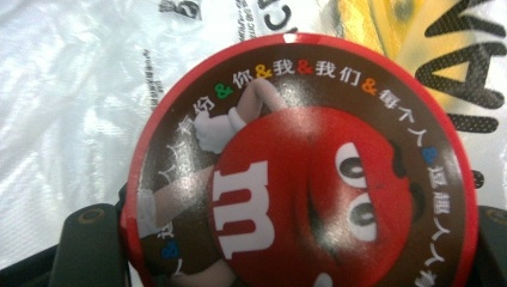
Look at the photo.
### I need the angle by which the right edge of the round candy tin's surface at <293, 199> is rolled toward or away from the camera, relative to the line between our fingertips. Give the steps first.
Normal (right, down, forward): (-0.06, -0.11, -0.99)
Line between the fingertips: (1.00, 0.01, 0.01)
Result: toward the camera by 4°

